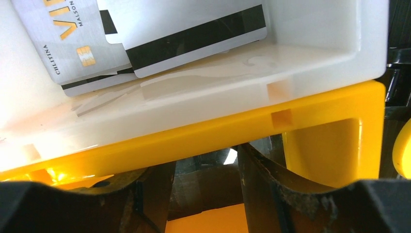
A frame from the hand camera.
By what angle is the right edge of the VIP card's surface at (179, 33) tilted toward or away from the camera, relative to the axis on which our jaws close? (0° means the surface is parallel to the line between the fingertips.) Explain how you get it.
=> Normal (right, down, forward): x=0.03, y=0.31, z=-0.95
Line between the fingertips: x=1.00, y=-0.01, z=-0.02
Result: away by 3°
